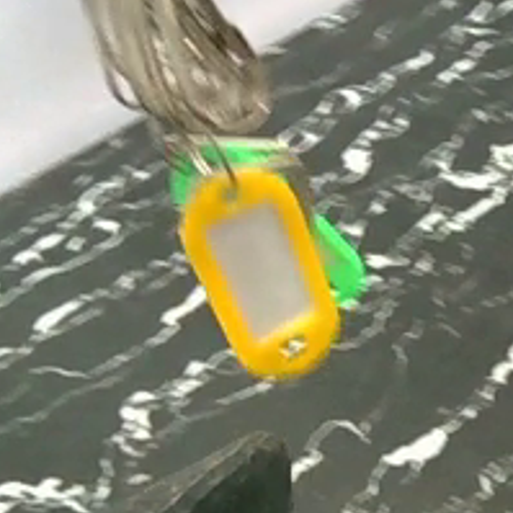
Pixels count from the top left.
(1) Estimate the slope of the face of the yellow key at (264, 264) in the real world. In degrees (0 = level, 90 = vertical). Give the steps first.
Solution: Normal (right, down, forward): x=0.14, y=0.53, z=-0.83
Up: x=-0.32, y=-0.76, z=-0.57
Result: 89°
